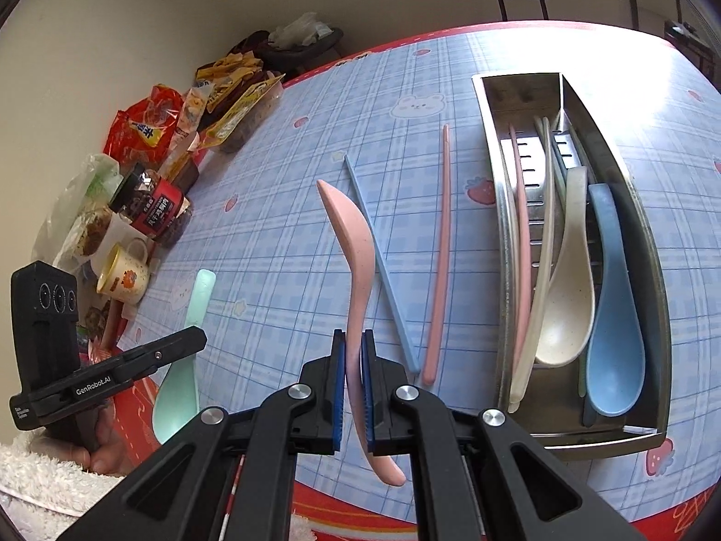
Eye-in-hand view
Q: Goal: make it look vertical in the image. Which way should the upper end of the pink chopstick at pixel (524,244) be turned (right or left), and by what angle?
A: Turn it right by 2°.
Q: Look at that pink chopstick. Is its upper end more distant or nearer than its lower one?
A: More distant.
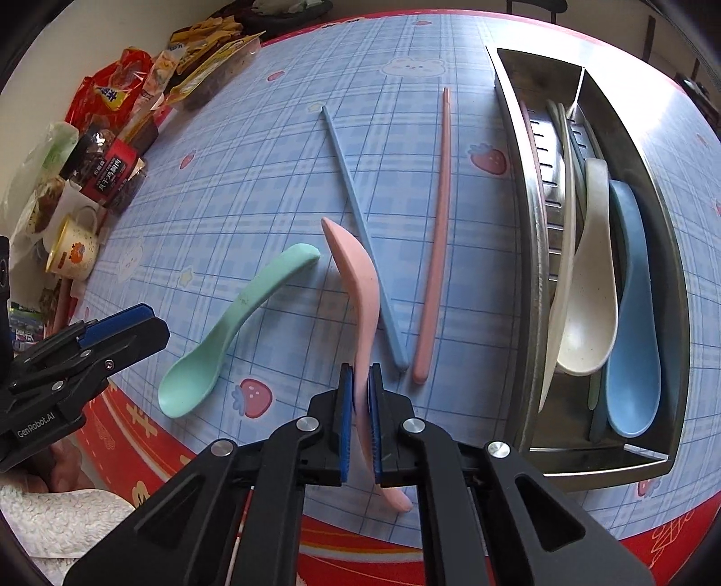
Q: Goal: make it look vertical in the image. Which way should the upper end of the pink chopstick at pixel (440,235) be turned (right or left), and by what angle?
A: Turn it left by 5°.
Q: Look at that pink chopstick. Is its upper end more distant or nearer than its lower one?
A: More distant.
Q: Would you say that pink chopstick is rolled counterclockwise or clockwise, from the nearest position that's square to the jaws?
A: Clockwise.
